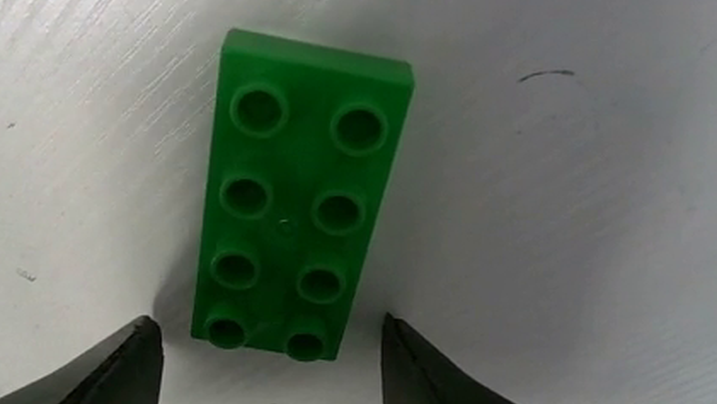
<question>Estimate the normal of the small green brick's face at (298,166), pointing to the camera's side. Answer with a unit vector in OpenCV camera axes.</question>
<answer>x=0.02, y=0.48, z=-0.88</answer>
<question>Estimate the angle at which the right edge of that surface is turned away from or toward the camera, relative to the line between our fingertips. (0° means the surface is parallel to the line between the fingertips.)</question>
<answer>3 degrees toward.</answer>
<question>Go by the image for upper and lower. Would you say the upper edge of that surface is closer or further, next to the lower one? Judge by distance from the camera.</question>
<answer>Closer.</answer>
